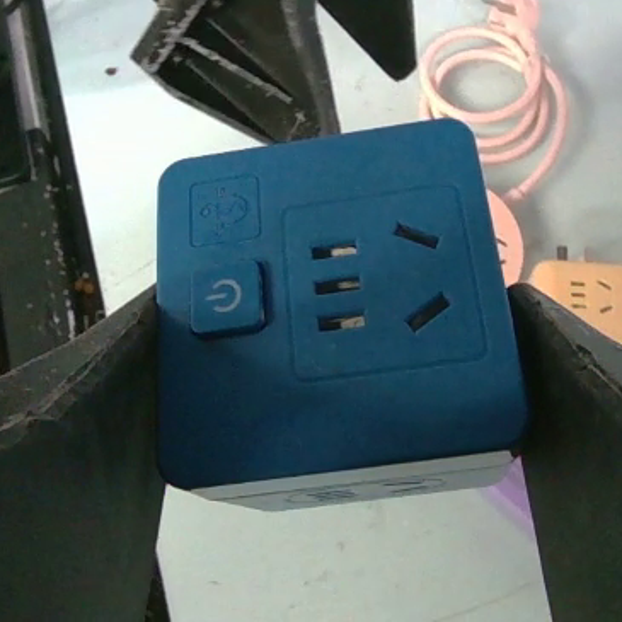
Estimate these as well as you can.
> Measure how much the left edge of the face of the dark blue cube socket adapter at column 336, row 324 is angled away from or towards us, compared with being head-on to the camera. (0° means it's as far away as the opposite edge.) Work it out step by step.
Normal (right, down, forward): (-0.18, -0.25, -0.95)
Result: 9 degrees away
